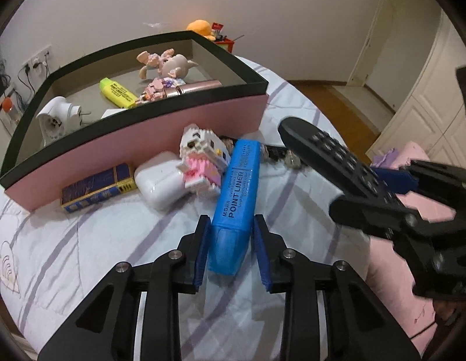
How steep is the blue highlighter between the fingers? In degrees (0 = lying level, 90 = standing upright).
2 degrees
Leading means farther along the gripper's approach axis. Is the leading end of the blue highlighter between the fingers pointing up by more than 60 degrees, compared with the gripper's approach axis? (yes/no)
no
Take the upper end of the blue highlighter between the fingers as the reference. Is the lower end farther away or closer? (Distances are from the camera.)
closer
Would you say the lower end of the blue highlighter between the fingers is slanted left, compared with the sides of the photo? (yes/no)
yes
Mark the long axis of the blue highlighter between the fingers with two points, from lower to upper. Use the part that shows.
(221, 274) and (248, 139)
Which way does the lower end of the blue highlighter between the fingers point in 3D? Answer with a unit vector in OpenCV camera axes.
(-0.19, 0.84, -0.50)
